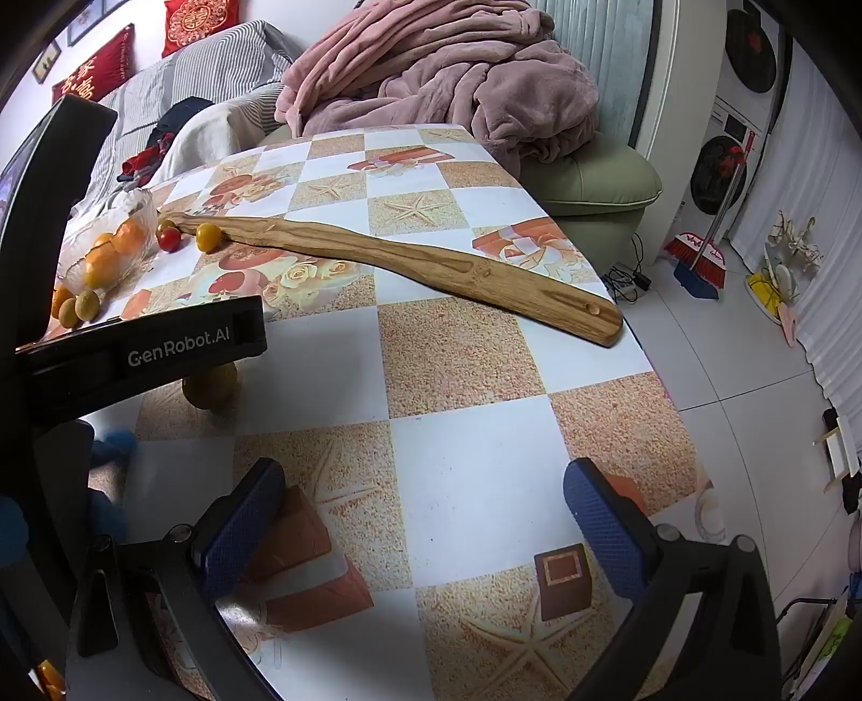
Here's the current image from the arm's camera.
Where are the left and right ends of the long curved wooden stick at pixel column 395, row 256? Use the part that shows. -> column 162, row 220 and column 621, row 329
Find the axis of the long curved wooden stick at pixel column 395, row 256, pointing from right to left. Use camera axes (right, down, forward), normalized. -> (-0.92, -0.32, 0.23)
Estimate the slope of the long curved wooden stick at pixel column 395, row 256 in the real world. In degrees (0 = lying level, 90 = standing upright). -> 0 degrees
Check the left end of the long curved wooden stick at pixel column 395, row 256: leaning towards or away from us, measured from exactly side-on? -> Away
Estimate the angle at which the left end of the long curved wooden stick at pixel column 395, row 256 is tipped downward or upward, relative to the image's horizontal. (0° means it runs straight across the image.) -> Up by 13 degrees
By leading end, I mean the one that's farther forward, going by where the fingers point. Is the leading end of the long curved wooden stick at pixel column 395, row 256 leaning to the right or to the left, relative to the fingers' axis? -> Left
